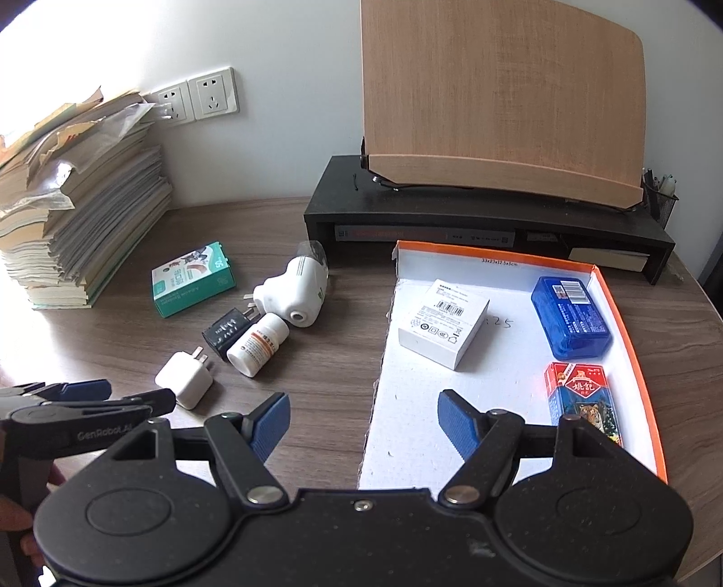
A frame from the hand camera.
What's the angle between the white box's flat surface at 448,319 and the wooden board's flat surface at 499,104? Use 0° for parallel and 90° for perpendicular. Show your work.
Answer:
Normal (right, down, forward): (-0.08, -0.74, -0.67)
Other normal: (-0.10, 0.45, -0.89)
Result: 74 degrees.
